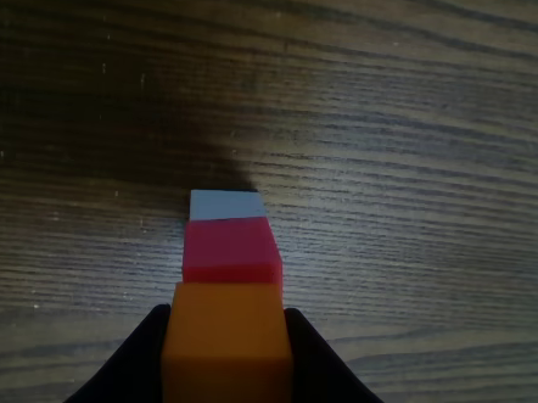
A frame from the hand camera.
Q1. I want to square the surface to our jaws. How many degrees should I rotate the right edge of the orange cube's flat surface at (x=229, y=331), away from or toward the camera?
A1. turn it 1° toward the camera

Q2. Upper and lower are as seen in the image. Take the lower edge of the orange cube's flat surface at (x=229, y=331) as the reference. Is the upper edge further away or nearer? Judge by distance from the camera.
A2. further away

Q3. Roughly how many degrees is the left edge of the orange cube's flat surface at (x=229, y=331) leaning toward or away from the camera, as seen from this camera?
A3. 1° toward

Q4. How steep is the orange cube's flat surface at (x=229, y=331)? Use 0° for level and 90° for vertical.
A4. 85°

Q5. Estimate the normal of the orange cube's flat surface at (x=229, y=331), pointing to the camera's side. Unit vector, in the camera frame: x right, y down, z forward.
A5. (0.05, -0.89, -0.45)

